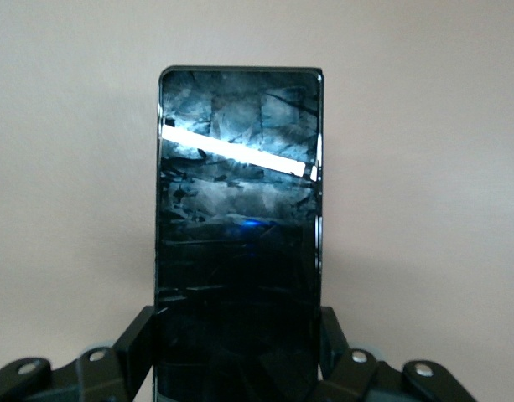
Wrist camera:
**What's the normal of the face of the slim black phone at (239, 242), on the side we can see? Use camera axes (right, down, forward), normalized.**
[-0.01, 0.01, -1.00]

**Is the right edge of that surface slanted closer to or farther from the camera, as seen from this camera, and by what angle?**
closer to the camera by 4°

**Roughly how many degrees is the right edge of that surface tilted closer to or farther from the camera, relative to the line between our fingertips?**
0°

